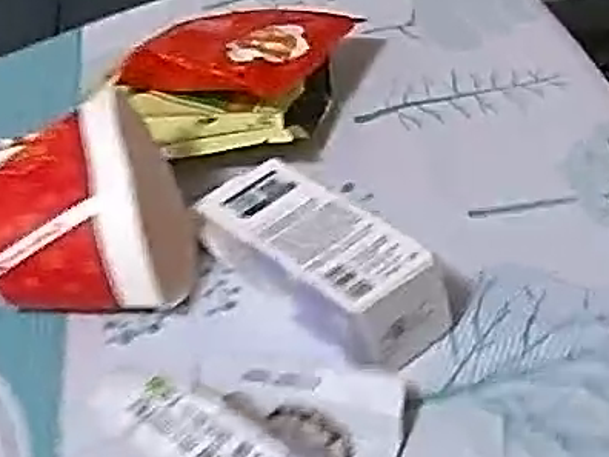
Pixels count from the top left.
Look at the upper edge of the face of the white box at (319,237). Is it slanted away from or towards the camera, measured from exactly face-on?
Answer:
Away from the camera.
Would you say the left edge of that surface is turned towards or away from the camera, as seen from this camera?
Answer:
Away from the camera.
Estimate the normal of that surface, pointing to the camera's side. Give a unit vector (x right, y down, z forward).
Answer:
[-0.21, -0.75, -0.63]
